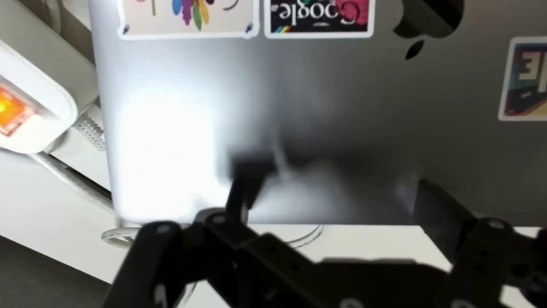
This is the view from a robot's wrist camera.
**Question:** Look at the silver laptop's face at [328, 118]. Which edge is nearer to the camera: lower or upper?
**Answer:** upper

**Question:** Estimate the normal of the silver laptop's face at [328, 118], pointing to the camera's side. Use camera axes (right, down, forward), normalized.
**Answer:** [-0.02, 0.31, -0.95]

